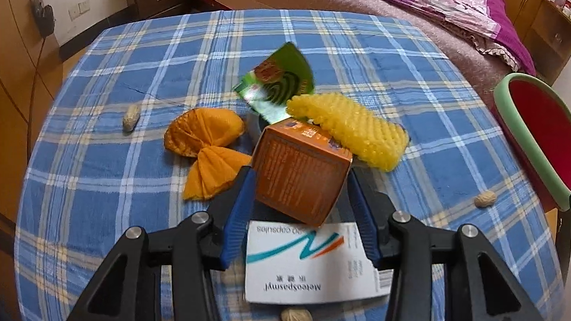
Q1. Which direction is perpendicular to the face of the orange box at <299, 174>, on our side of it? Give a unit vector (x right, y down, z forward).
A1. (-0.25, 0.25, -0.93)

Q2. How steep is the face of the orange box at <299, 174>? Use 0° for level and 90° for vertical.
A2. 48°

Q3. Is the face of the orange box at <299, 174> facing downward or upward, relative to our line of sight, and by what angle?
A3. 19° down

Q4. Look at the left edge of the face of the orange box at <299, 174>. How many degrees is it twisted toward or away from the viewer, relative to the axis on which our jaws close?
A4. 11° away

